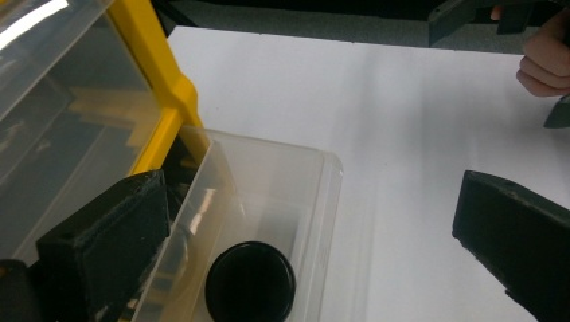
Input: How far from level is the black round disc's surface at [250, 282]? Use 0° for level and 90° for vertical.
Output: 4°
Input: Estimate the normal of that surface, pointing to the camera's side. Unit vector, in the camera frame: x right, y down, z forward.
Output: x=-0.04, y=-0.47, z=-0.88
